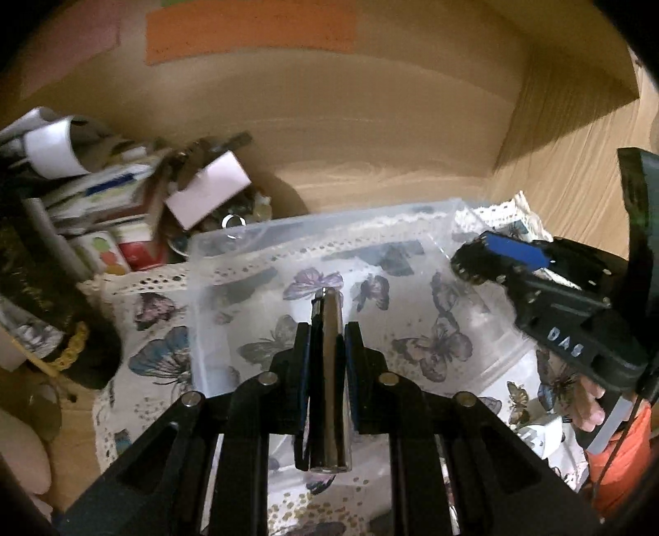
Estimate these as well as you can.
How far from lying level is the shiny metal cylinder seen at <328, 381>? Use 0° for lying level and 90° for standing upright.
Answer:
11 degrees
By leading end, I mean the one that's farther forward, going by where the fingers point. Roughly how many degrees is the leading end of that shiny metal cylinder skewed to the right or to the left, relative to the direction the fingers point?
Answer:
0 degrees
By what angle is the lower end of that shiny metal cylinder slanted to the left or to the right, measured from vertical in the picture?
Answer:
0 degrees
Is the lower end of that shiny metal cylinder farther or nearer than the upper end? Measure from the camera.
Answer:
Nearer
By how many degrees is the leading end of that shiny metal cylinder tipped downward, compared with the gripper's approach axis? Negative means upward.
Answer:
-21
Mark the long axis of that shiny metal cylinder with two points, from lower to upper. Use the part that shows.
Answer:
<328, 473> and <327, 287>
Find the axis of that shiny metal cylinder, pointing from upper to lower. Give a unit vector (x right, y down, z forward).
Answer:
[0.01, 0.59, -0.81]
